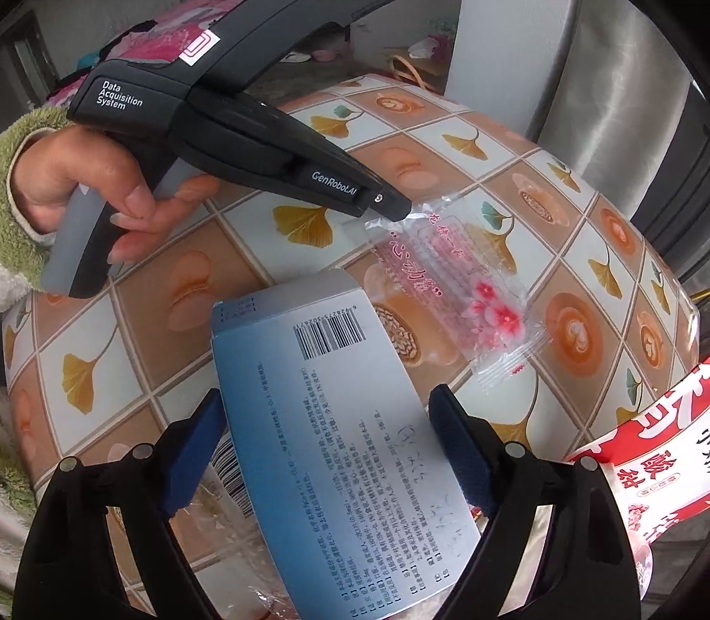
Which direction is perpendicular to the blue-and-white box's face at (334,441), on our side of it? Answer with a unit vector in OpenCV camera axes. (0.06, -0.55, -0.83)
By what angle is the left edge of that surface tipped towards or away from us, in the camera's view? 0°
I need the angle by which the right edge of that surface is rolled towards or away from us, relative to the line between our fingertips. 1° towards us
